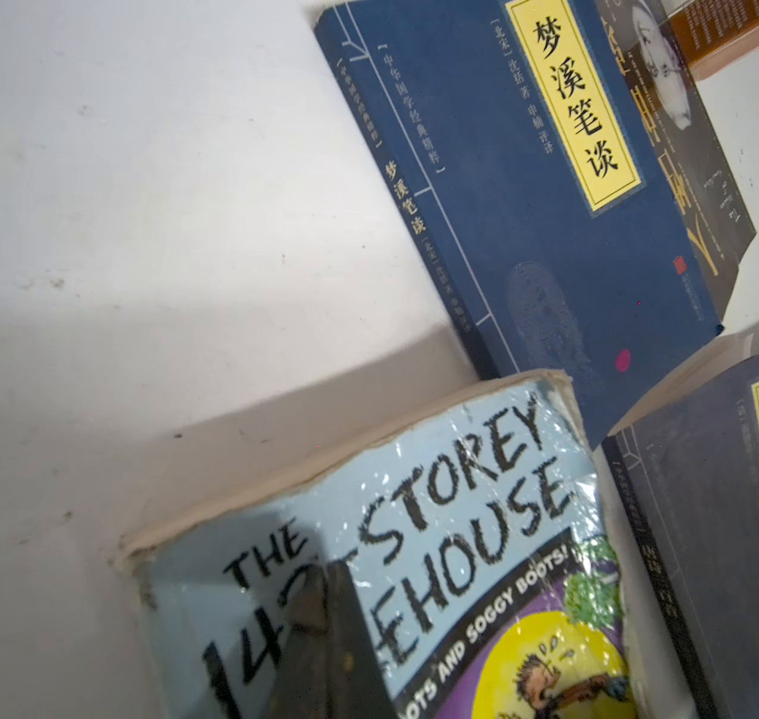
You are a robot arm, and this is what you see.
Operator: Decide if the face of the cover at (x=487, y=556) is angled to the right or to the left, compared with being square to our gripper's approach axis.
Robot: to the right
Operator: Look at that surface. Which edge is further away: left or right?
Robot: the right edge
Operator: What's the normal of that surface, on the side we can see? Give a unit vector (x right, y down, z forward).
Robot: x=0.50, y=-0.15, z=-0.85
